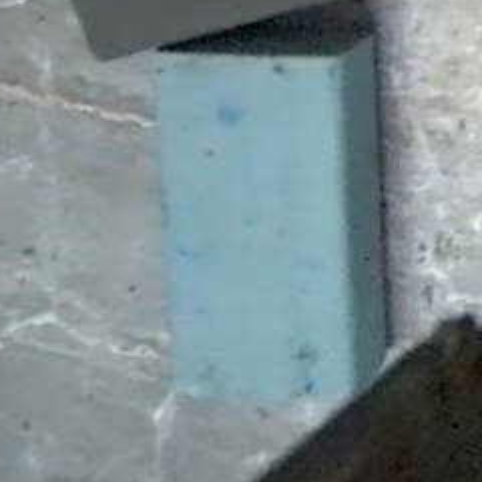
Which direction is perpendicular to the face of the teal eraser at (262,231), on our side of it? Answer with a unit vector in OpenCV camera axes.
(-0.51, 0.43, -0.74)

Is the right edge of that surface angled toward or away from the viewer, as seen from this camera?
toward the viewer

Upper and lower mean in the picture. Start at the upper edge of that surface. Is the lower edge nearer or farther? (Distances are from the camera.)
farther

